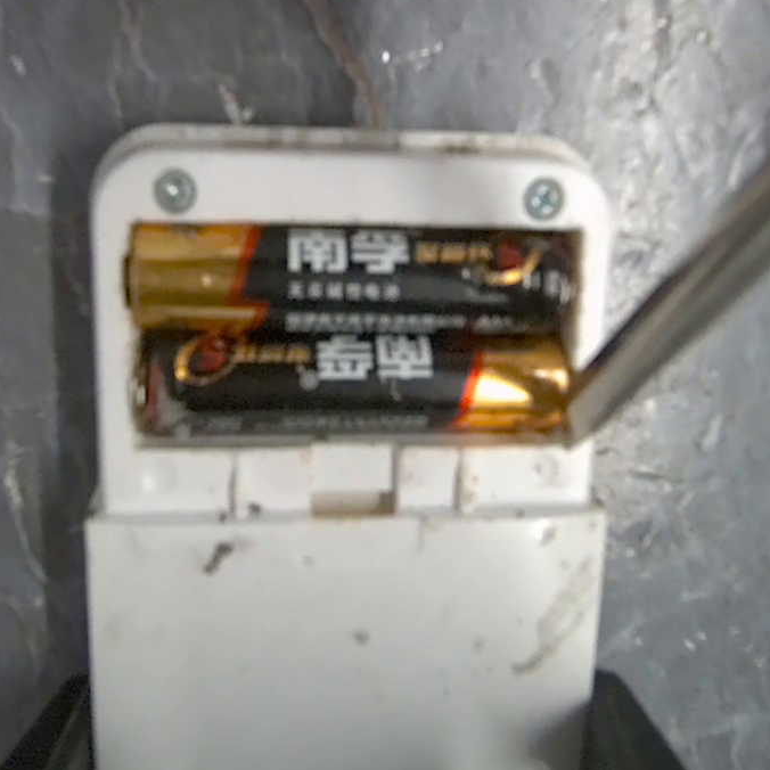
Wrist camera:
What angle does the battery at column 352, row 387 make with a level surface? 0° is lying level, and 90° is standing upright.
0°
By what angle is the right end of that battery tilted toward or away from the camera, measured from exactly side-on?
Away from the camera by 7°
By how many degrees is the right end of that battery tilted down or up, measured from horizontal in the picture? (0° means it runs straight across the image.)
Up by 1°
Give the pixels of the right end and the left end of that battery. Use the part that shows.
column 569, row 382 and column 137, row 392
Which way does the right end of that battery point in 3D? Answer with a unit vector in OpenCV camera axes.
[0.99, -0.02, 0.16]
